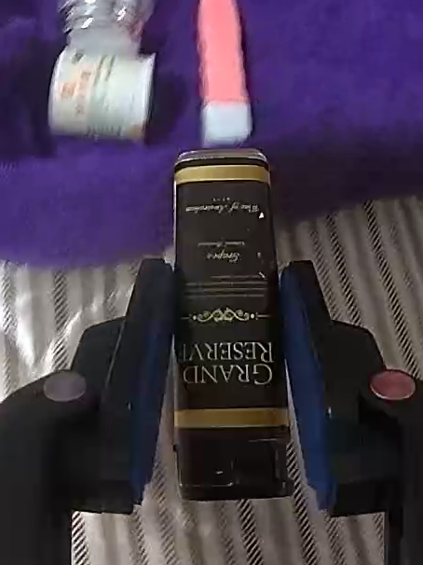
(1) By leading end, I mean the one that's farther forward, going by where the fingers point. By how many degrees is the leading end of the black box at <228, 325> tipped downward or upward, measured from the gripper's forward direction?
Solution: up by 49 degrees
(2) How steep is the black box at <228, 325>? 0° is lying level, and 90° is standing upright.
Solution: 9 degrees
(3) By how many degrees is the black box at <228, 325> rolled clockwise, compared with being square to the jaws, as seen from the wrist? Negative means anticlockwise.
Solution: -3
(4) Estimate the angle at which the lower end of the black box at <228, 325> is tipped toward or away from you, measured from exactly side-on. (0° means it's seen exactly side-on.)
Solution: toward by 7 degrees
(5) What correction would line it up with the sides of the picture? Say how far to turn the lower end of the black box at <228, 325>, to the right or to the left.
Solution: turn it left by 2 degrees
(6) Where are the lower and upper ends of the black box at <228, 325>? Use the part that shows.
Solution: <235, 500> and <221, 148>
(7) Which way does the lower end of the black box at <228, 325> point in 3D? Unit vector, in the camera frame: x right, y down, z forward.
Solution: [0.03, 0.98, -0.19]
